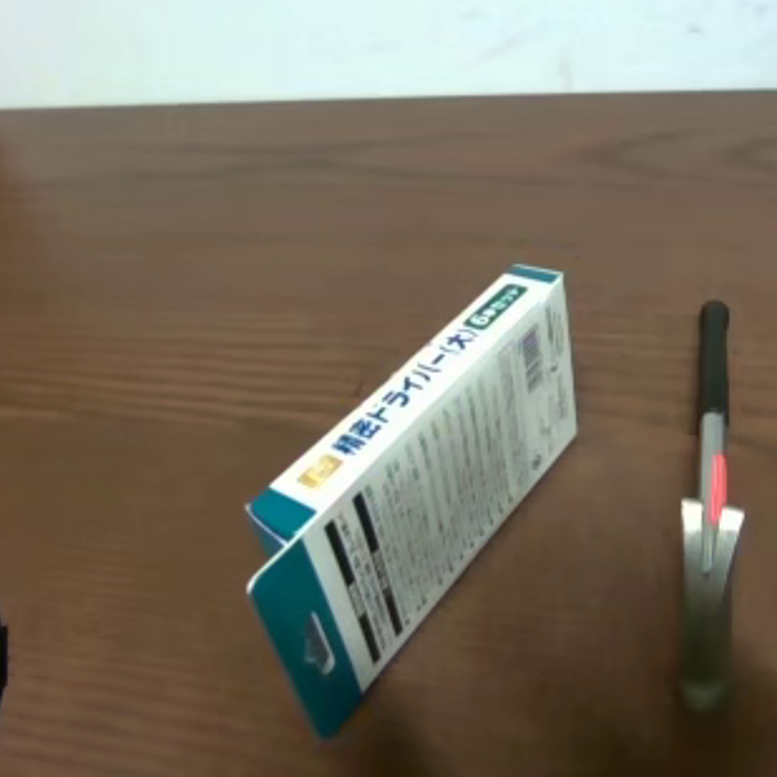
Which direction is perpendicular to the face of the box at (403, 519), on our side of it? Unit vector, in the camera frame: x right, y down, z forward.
[0.74, 0.30, -0.60]
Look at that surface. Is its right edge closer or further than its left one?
further
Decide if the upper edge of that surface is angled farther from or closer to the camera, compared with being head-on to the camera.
closer to the camera
